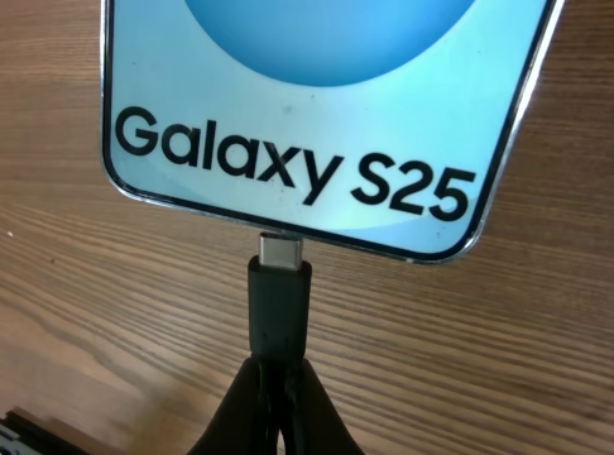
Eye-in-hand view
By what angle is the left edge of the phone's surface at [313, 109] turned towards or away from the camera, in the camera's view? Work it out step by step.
Normal (right, down, forward): (-0.14, 0.27, -0.95)
Result: 7 degrees away

